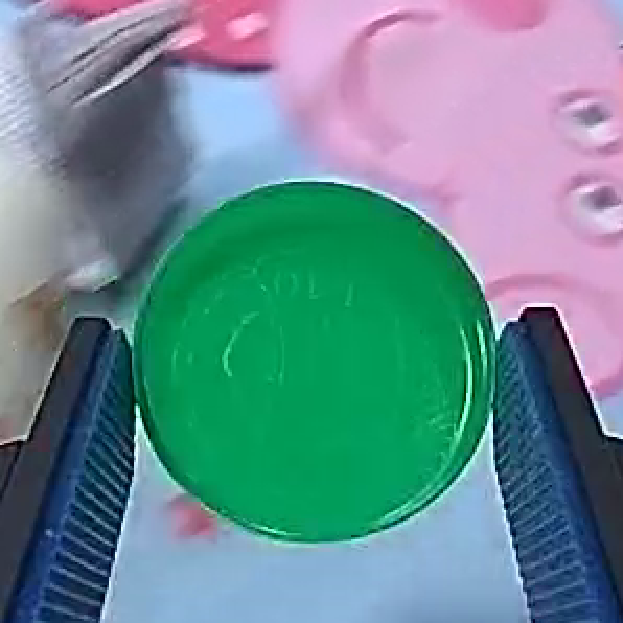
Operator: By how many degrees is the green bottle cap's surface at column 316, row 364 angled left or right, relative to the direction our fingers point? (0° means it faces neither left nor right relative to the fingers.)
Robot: 0°
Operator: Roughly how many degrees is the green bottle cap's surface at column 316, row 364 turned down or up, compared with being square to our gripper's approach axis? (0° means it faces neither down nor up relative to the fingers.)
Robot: Up by 36°
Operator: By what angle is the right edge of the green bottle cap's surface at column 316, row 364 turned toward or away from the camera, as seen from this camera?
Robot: 0°
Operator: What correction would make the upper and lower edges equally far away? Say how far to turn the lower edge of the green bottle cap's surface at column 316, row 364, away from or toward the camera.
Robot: Turn it away from the camera by 6°
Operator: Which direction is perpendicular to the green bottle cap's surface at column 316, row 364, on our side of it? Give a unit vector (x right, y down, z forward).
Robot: (0.00, -0.15, -0.99)
